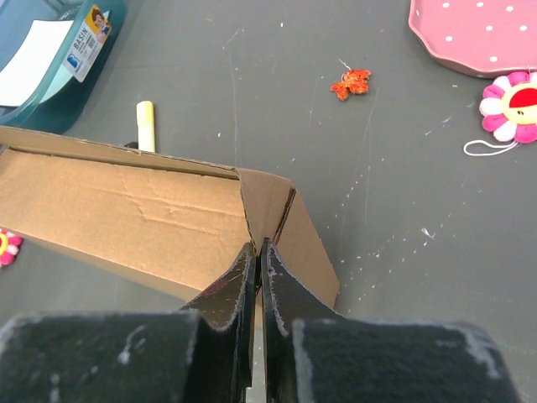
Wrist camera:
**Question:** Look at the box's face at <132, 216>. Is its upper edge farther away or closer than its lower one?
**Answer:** farther away

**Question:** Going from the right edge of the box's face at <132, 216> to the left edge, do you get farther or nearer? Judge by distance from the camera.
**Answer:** farther

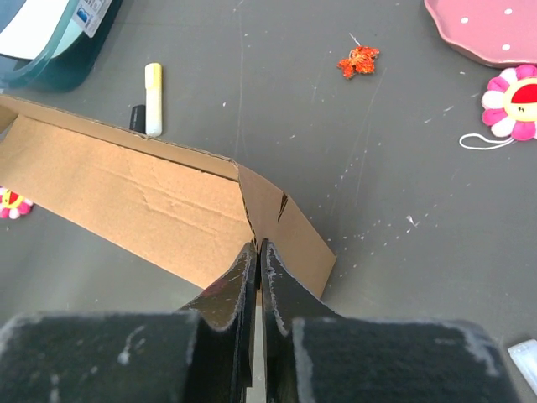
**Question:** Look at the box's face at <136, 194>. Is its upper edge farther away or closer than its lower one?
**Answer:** farther away

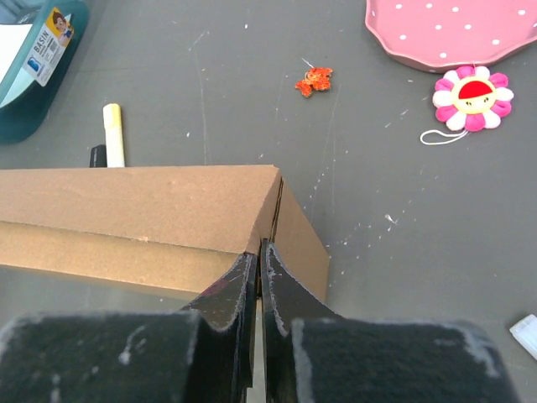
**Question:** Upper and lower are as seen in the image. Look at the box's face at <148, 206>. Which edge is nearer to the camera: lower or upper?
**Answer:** lower

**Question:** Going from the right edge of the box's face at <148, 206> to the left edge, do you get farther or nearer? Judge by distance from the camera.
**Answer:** farther

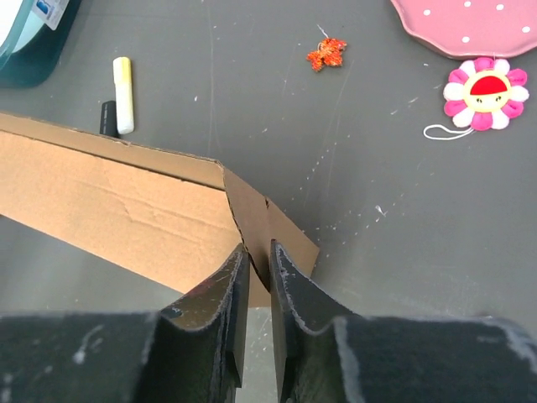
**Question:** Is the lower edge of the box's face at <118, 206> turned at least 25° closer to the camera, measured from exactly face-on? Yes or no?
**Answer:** no

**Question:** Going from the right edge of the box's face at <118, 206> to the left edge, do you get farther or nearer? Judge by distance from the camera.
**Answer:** farther

